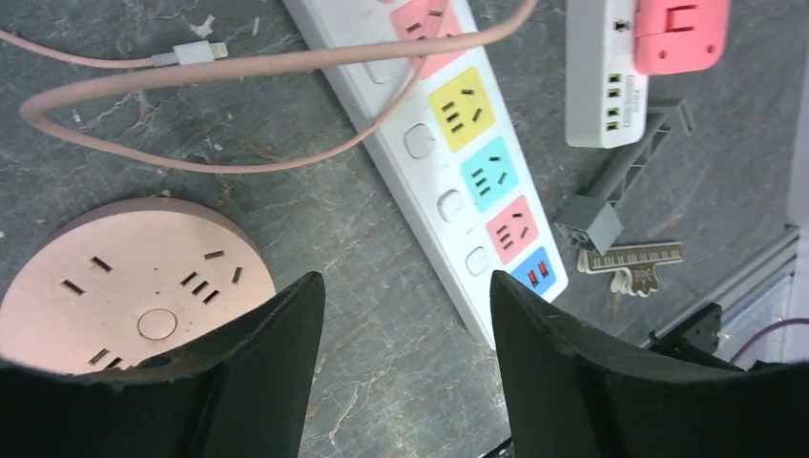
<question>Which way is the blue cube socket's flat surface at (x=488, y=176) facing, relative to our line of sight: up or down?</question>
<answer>down</answer>
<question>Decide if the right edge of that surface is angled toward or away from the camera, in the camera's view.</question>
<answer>away</answer>
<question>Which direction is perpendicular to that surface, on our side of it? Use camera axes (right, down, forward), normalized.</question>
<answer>(0.47, 0.23, -0.85)</answer>
